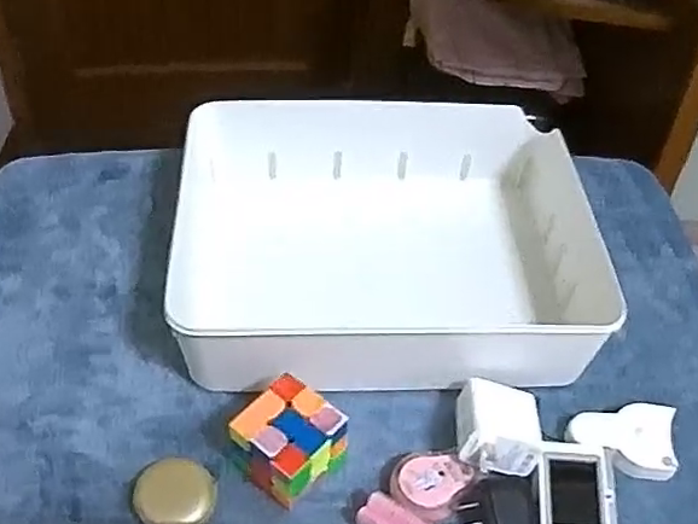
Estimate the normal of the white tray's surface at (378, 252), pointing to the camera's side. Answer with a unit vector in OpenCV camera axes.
x=0.06, y=-0.66, z=-0.75
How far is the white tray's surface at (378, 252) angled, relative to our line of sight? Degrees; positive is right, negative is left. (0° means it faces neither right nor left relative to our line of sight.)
7
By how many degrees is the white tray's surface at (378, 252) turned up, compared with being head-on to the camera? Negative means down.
42
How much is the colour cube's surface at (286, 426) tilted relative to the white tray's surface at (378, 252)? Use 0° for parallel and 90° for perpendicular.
2°
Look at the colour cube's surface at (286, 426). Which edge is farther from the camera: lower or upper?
upper
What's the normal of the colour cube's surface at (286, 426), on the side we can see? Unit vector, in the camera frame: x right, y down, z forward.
x=0.08, y=-0.64, z=-0.76
